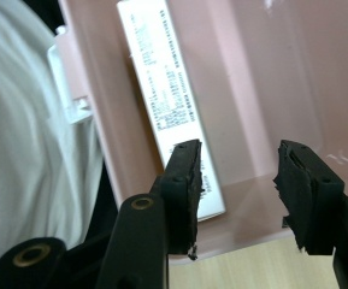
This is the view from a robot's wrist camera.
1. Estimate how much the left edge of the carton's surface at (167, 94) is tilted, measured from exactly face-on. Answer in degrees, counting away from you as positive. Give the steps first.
Normal (right, down, forward): (-0.17, 0.04, -0.98)
Result: 11
